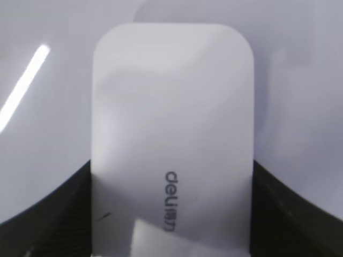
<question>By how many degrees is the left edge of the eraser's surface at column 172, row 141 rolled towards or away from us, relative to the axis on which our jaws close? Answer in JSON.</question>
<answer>{"direction": "away", "degrees": 1}</answer>
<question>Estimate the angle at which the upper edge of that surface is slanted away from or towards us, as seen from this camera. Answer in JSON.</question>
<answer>{"direction": "towards", "degrees": 7}</answer>
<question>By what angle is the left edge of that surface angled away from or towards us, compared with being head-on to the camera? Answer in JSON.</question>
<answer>{"direction": "none", "degrees": 0}</answer>
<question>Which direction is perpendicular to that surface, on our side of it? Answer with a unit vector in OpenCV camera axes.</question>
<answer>x=0.00, y=0.07, z=-1.00</answer>
